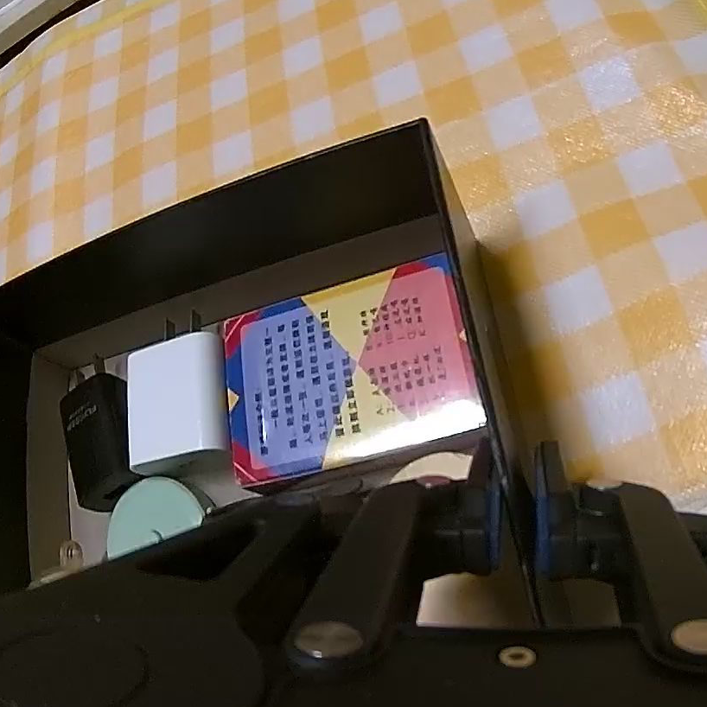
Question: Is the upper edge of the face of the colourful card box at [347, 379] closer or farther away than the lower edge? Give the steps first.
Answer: Normal (right, down, forward): (-0.38, -0.32, -0.87)
Result: Farther away

